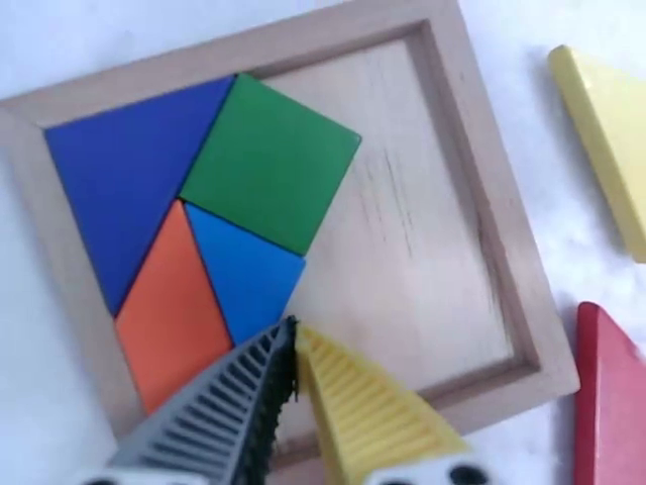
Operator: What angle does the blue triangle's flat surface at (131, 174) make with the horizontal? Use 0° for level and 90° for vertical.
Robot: 2 deg
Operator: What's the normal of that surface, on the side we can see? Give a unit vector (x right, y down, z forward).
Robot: x=0.09, y=0.03, z=-1.00
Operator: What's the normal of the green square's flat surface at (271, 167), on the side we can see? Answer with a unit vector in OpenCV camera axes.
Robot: x=0.12, y=0.03, z=-0.99
